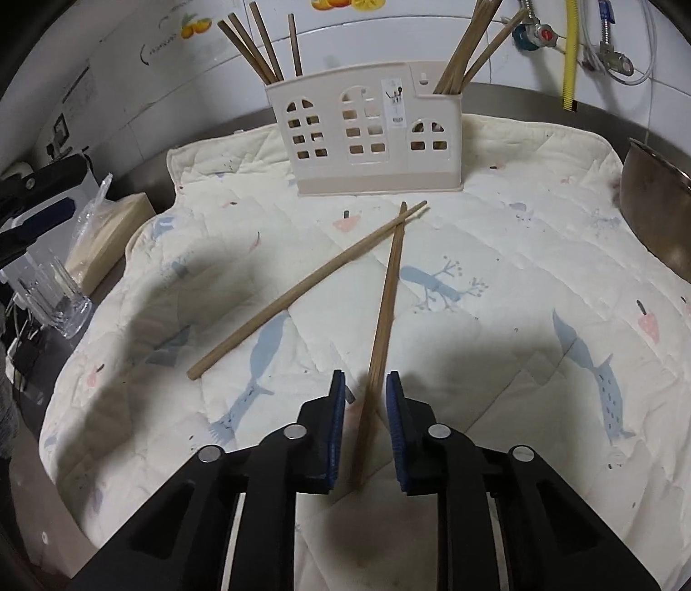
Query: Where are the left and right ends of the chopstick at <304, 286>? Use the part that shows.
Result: <188, 377> and <427, 202>
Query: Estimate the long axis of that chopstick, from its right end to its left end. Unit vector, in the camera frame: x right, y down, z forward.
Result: x=-0.75, y=0.58, z=-0.31
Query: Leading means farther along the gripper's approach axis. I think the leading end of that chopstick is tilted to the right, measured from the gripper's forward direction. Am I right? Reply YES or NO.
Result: YES
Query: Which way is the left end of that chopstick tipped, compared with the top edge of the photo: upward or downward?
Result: Down
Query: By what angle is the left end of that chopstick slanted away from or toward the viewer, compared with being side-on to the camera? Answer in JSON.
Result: {"direction": "toward", "degrees": 17}
